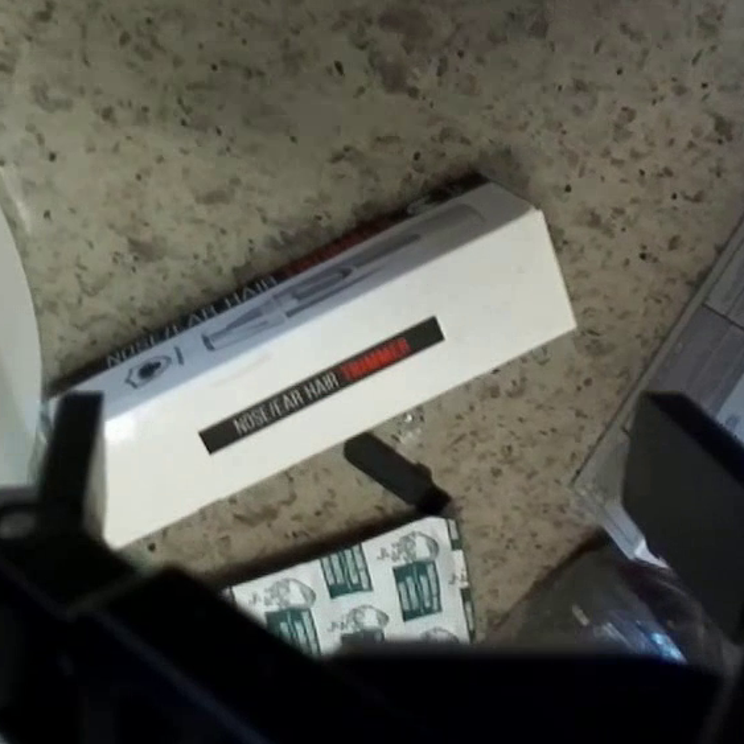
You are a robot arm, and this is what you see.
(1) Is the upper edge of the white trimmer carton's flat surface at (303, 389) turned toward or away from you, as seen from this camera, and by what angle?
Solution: 27° toward
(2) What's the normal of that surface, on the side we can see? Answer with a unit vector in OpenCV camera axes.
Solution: (0.31, 0.42, -0.85)
